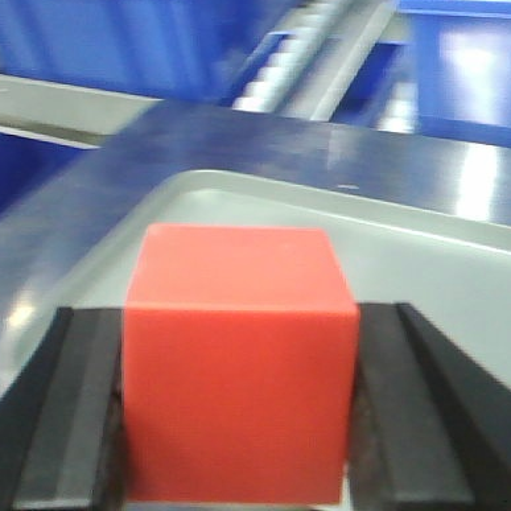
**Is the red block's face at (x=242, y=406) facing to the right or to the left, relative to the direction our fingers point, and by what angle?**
4° to the right

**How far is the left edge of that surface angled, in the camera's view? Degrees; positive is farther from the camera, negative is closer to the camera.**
-7

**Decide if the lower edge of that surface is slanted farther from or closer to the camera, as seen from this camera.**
Farther from the camera

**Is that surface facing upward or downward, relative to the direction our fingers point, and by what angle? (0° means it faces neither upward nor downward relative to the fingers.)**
2° downward

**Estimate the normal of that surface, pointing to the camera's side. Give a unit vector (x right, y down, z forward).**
[0.11, 0.51, -0.86]

